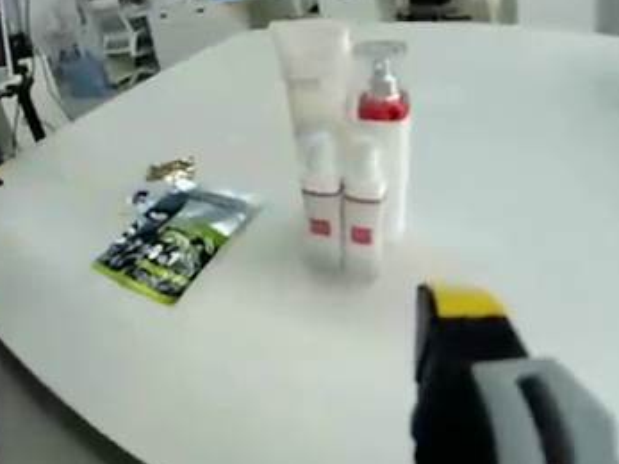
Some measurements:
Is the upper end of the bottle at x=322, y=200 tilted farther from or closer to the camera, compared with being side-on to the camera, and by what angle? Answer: 31° closer.
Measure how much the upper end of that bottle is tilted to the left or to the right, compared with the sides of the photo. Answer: 5° left.
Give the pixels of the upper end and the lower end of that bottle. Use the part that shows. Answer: x=315, y=130 and x=326, y=269
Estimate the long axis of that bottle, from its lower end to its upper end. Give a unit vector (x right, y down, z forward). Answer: x=-0.08, y=-0.82, z=-0.57
